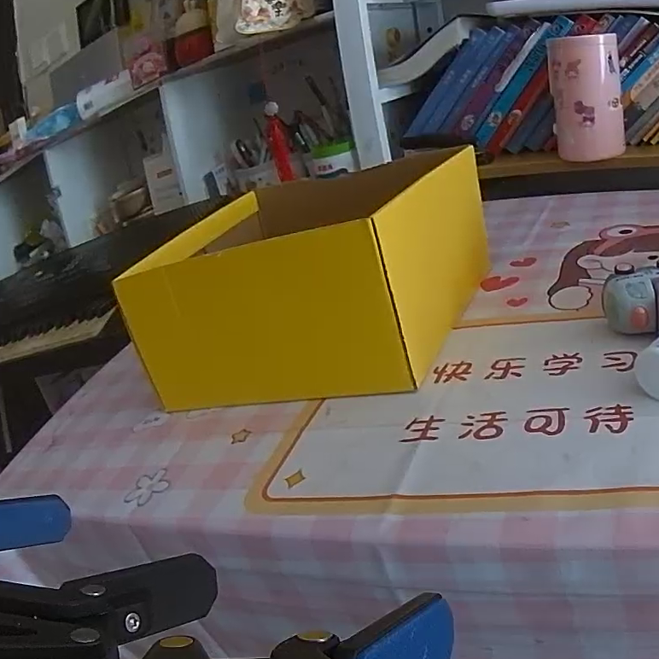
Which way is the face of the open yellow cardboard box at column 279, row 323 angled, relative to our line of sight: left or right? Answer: left
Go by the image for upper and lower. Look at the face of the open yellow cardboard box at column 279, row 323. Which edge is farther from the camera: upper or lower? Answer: lower
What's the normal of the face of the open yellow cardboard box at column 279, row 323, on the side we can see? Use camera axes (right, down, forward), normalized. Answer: (-0.41, 0.47, -0.78)
